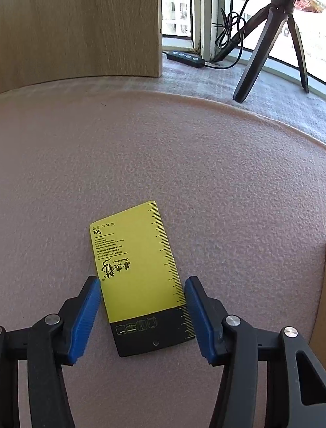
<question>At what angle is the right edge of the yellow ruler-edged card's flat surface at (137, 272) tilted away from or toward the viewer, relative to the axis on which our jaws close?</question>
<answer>7° toward the viewer.</answer>
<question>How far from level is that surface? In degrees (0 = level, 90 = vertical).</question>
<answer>1°.</answer>
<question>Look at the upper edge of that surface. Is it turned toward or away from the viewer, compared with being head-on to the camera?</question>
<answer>Away from the viewer.</answer>
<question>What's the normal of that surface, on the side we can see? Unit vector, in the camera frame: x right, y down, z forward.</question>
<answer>(-0.03, -0.41, -0.91)</answer>
